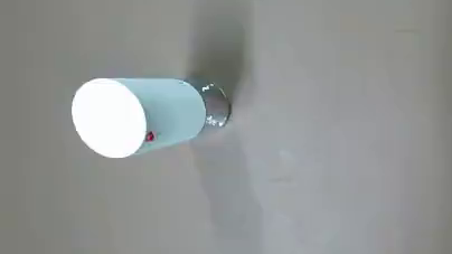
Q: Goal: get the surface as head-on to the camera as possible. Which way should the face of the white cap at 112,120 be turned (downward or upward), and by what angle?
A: Turn it 5 degrees upward
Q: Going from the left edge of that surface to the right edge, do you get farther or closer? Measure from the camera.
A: Closer
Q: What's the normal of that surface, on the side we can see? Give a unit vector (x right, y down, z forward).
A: [-0.32, 0.07, -0.95]
